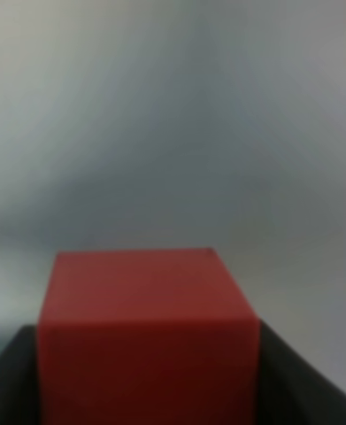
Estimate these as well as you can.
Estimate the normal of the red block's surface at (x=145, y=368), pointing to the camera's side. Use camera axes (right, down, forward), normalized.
[0.14, 0.14, -0.98]
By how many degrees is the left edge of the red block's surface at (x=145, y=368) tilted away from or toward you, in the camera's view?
6 degrees toward
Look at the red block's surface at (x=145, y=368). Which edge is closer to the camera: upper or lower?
Upper
